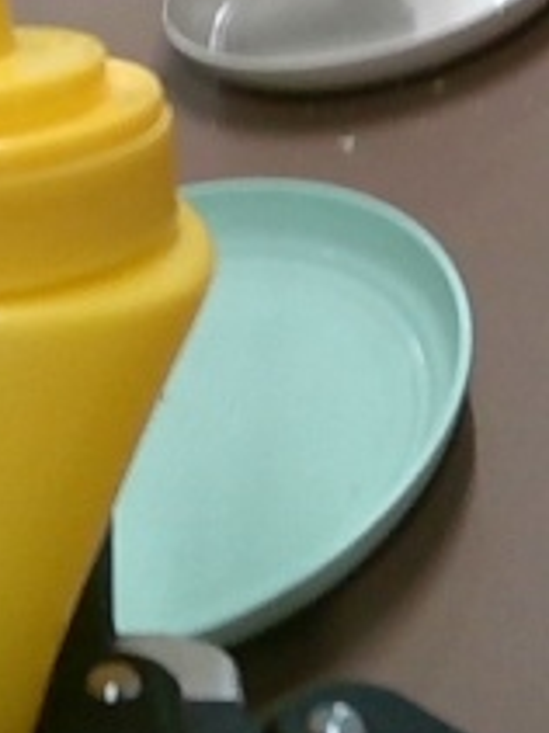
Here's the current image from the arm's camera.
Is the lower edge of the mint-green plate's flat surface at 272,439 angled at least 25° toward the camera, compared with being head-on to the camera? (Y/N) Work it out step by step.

Normal (right, down, forward): [-0.29, -0.73, -0.62]
Result: Y

